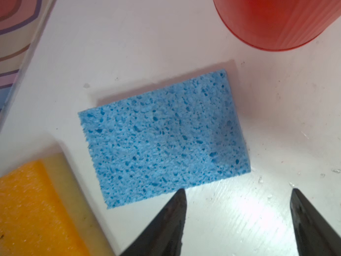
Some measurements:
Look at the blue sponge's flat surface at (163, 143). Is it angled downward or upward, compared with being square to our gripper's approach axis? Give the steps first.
Normal (right, down, forward): x=-0.40, y=0.20, z=-0.90
Fingers: x=0.31, y=-0.55, z=0.77
Result: up

